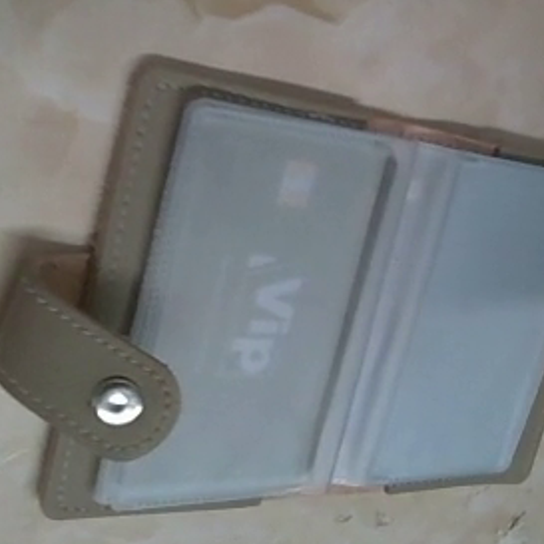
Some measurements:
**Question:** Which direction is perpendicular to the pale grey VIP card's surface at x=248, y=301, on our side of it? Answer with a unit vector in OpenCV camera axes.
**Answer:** x=0.47, y=0.35, z=-0.81

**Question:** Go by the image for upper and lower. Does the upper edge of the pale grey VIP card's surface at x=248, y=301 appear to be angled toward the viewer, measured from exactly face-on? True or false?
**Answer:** true

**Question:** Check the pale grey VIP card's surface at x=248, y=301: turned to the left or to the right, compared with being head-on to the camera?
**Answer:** right

